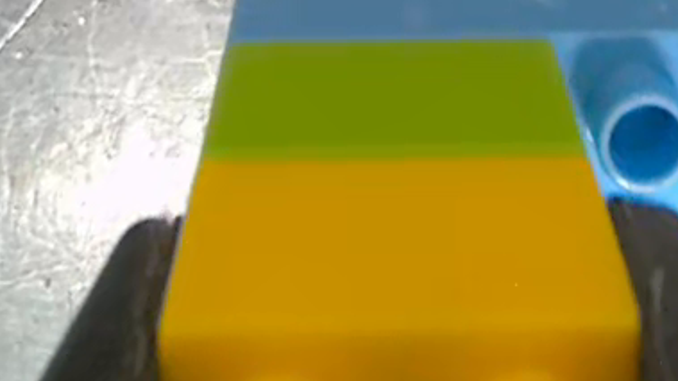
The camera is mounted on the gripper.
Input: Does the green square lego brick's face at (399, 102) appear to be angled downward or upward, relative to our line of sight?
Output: up
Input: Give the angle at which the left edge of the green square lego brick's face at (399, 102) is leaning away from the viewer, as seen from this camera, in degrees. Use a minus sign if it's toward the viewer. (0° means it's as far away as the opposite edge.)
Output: -2
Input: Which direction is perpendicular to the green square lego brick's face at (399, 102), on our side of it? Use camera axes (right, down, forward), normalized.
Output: x=0.00, y=-0.85, z=-0.53
